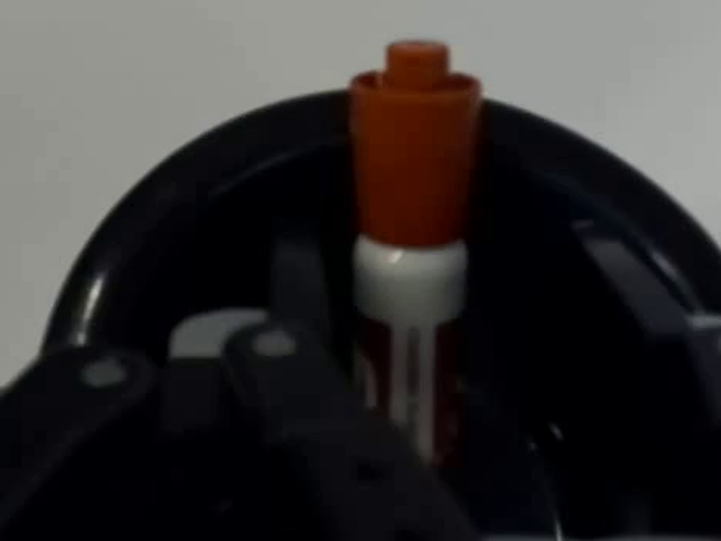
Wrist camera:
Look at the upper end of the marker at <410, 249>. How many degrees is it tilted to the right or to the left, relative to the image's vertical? 1° right
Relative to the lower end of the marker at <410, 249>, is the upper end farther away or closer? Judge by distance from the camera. closer
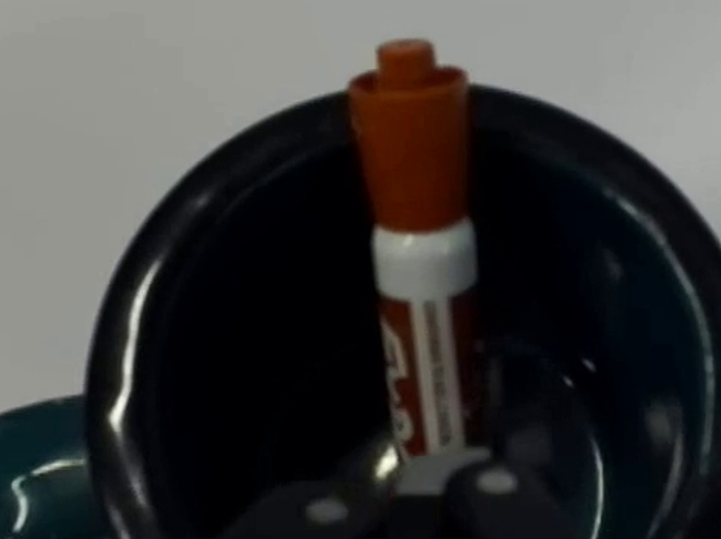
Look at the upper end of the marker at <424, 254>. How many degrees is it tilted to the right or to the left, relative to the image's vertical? 4° left
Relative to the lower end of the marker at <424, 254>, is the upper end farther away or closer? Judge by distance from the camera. closer
